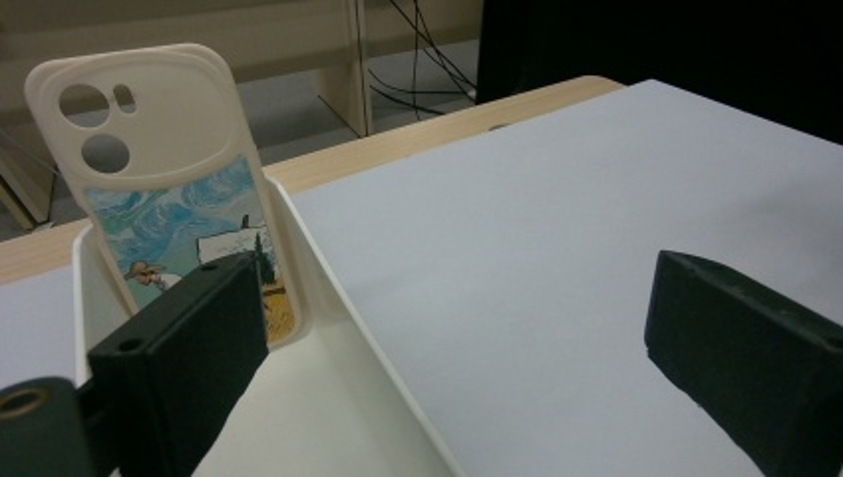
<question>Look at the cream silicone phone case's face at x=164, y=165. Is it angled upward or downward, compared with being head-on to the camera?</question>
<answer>down</answer>
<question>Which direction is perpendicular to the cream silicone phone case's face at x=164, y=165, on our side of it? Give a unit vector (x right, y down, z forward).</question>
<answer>x=0.42, y=0.33, z=-0.84</answer>
